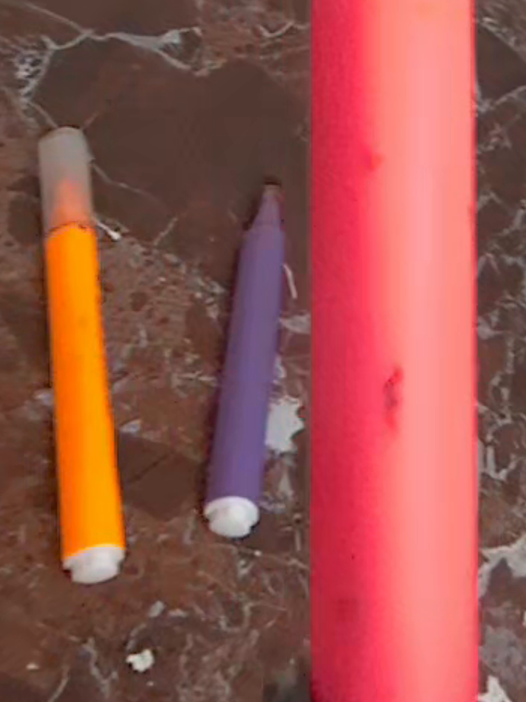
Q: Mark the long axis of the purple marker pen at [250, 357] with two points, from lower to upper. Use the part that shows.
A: [228, 537] and [270, 185]
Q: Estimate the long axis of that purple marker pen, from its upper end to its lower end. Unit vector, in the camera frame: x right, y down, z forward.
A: (-0.09, 0.84, -0.53)
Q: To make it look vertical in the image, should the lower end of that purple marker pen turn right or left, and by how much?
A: turn it right by 7 degrees
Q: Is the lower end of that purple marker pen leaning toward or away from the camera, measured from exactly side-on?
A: toward
